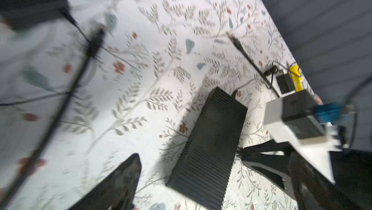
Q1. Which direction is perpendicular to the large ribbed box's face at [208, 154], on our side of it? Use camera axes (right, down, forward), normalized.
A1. (0.31, -0.29, -0.90)

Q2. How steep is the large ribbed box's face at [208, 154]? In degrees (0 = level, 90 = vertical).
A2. 10 degrees

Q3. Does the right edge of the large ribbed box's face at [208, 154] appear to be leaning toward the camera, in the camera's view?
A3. no

